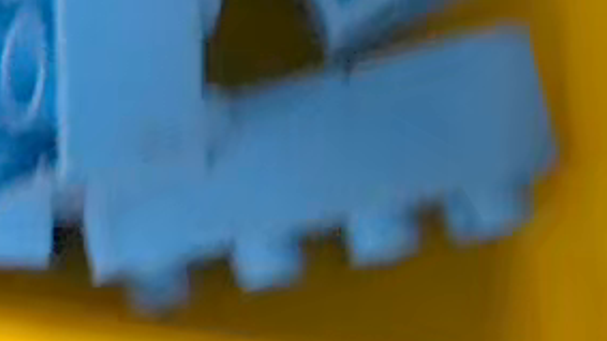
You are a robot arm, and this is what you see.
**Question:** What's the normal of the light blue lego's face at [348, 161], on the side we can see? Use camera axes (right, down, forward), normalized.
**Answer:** [0.06, -0.06, -1.00]

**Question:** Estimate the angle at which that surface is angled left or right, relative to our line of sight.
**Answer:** 5° right.

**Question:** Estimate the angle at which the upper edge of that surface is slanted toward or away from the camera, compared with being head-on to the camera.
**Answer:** 4° away from the camera.

